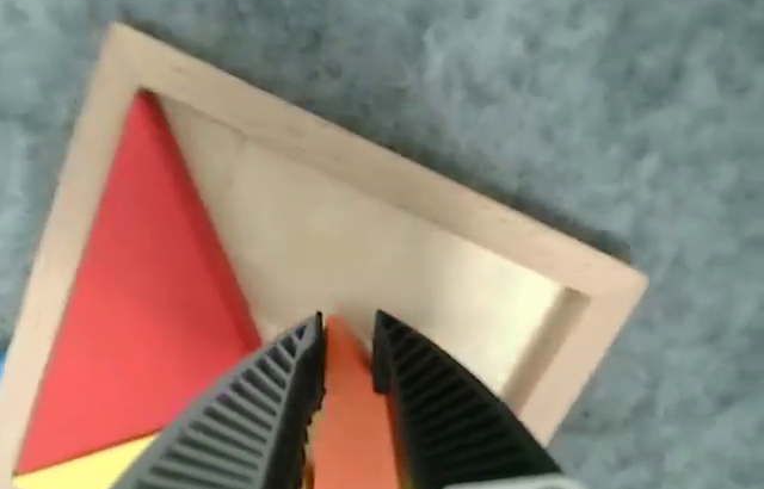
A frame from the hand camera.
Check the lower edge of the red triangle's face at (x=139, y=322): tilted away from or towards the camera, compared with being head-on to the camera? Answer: away
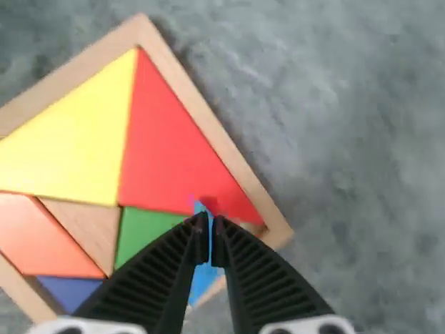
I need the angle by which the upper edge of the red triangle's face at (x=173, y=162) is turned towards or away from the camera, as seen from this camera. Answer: towards by 2°
